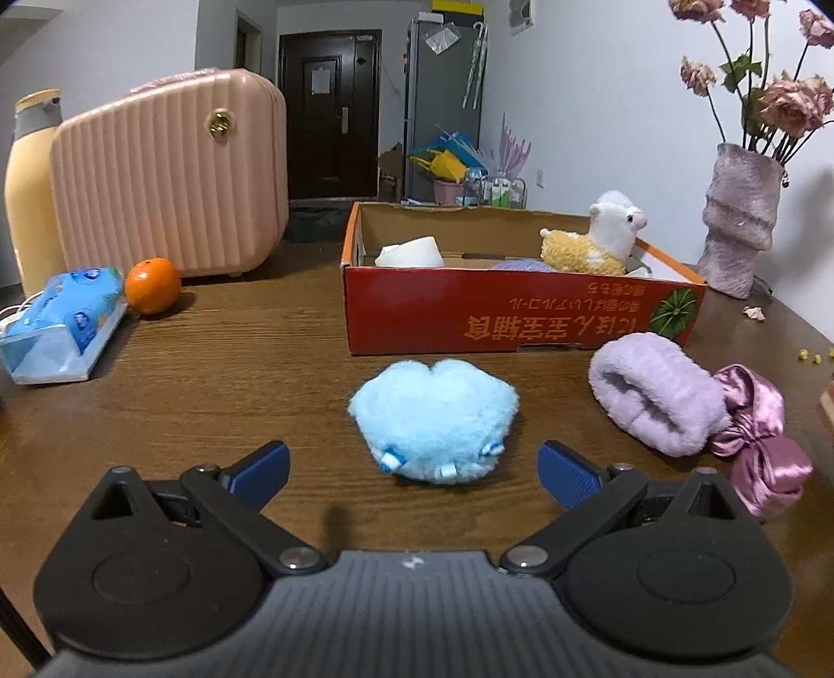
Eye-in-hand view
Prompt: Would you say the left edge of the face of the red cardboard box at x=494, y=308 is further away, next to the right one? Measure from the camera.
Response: nope

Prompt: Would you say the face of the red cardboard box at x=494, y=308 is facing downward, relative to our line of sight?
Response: yep

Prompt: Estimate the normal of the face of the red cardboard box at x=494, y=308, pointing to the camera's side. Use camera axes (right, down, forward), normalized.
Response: (0.10, 0.56, -0.82)

